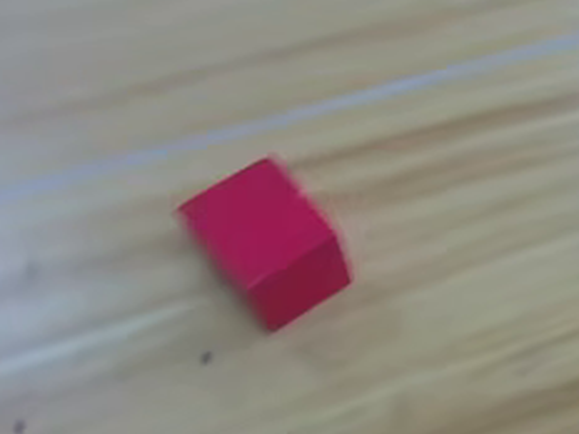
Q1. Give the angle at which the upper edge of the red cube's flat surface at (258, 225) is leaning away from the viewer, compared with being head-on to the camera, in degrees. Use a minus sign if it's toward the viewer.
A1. 29

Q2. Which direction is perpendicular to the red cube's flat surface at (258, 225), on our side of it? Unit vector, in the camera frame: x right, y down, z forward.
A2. (-0.15, -0.48, -0.86)

